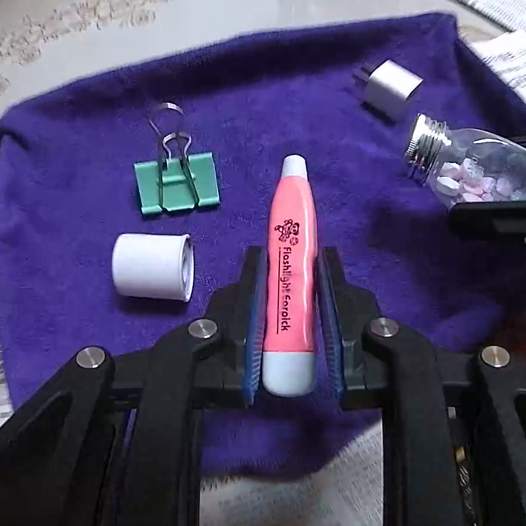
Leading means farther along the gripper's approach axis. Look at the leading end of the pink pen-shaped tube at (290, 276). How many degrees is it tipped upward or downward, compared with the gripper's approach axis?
45 deg upward
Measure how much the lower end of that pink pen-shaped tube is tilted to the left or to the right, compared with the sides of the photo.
1 deg to the left
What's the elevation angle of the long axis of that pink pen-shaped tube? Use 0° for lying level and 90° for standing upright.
8 deg
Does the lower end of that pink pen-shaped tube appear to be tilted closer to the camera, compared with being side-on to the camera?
Yes
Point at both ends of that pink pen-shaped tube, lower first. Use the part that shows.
(287, 396) and (293, 155)
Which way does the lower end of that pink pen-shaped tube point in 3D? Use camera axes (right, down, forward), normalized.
x=-0.05, y=0.97, z=-0.25
